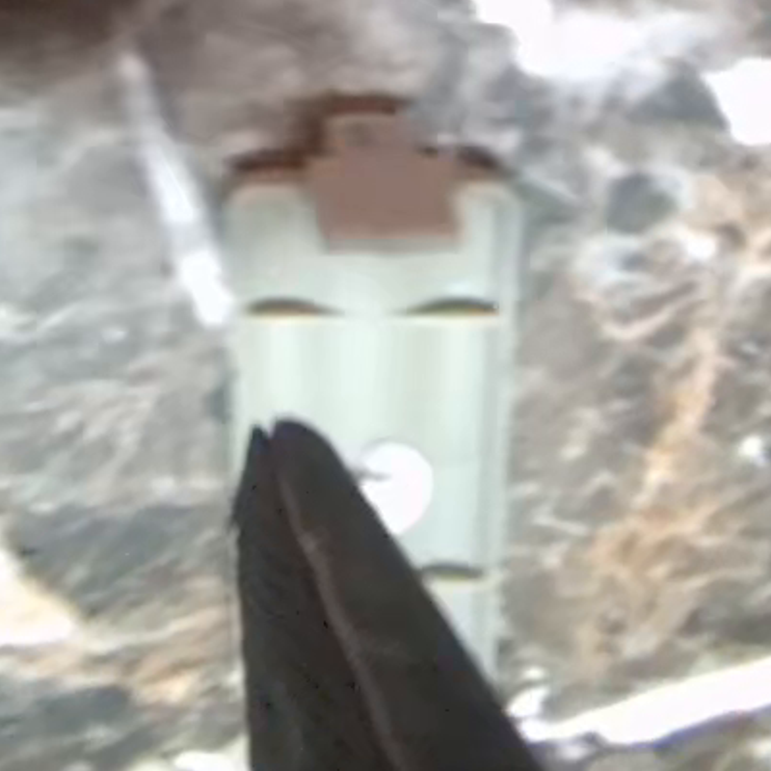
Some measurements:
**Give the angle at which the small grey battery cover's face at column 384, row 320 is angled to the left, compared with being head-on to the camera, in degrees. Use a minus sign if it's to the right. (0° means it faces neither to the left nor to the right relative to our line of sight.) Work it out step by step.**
Normal (right, down, forward): [0.16, 0.68, -0.71]
Result: -13

